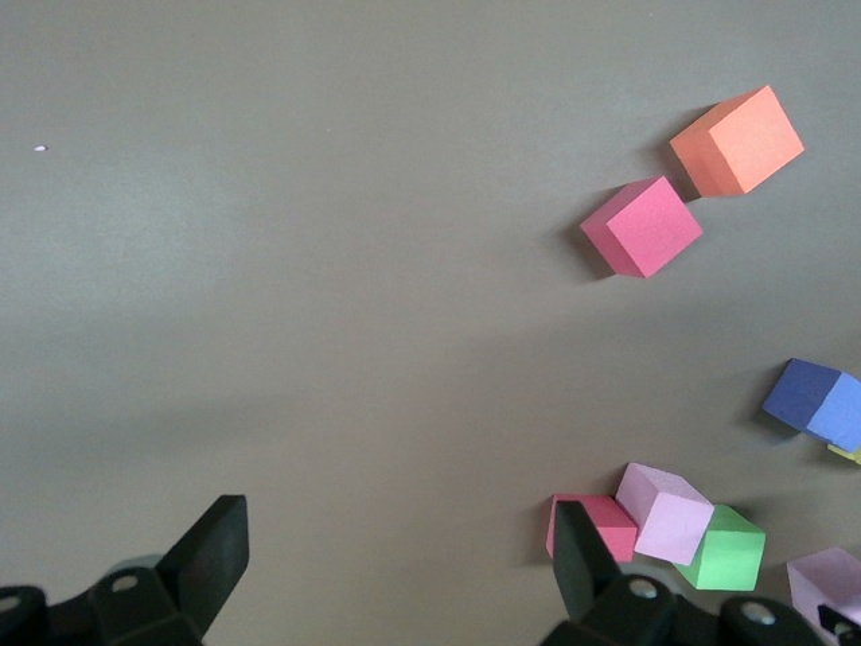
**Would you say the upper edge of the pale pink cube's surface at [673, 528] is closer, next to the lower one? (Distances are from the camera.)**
yes

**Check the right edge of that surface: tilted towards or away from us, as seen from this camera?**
away from us

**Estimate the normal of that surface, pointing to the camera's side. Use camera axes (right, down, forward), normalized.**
(0.08, 0.18, -0.98)

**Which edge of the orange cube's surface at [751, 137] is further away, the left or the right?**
the right edge

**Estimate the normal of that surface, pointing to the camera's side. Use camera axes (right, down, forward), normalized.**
(0.08, 0.16, -0.98)

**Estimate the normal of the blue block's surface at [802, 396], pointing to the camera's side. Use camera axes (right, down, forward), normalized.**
(-0.88, -0.44, -0.16)

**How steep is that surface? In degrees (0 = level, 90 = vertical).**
90 degrees

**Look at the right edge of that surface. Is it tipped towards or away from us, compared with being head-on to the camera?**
towards us

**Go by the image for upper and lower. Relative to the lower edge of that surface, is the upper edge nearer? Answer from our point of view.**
no

